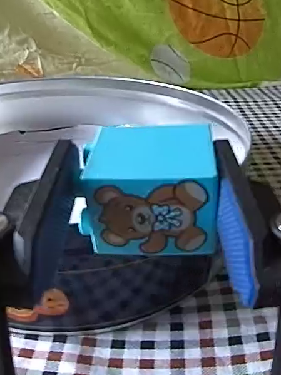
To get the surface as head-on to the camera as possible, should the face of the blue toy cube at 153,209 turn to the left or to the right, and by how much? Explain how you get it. Normal (right, down, forward): [-0.11, 0.62, -0.78]
Result: turn it 7° to the right
